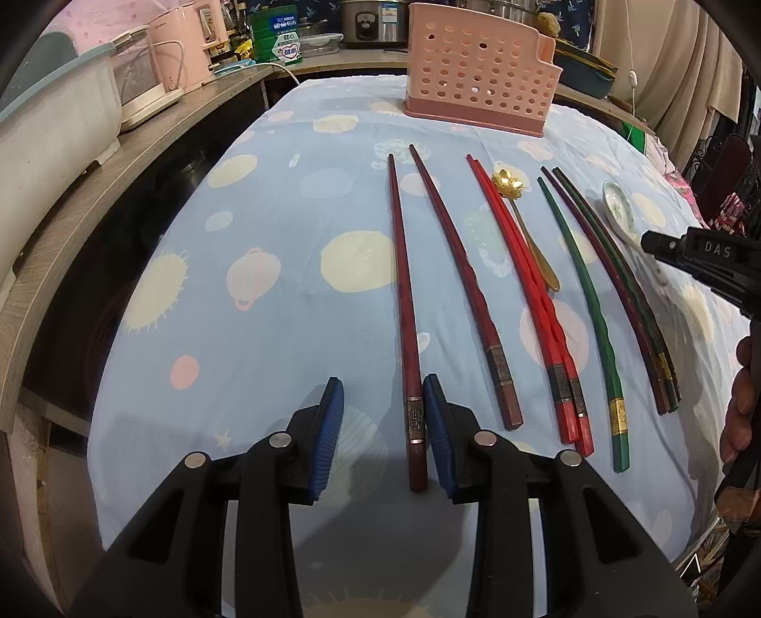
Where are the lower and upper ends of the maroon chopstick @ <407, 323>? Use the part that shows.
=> <418, 493> and <389, 154>
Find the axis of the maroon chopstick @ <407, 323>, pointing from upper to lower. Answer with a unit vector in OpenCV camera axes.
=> [0.03, 0.85, -0.53]
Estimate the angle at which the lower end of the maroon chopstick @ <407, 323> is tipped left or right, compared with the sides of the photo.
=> 5° right
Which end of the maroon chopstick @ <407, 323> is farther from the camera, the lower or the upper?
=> the upper end
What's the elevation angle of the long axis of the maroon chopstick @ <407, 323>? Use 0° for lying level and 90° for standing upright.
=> 0°
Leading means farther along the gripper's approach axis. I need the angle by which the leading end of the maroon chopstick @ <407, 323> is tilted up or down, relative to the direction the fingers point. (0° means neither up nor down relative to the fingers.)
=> 43° up
